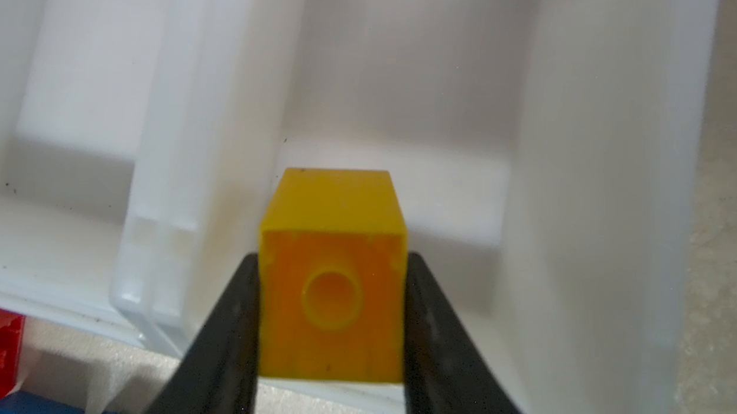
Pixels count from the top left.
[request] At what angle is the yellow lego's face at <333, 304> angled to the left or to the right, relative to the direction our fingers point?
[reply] 4° left
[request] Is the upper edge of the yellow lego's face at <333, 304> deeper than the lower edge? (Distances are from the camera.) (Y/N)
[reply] N
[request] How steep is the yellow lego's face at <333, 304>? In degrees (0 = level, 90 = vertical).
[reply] 3°
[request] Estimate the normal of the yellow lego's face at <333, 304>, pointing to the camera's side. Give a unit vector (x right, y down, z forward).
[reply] (0.03, 0.30, -0.95)
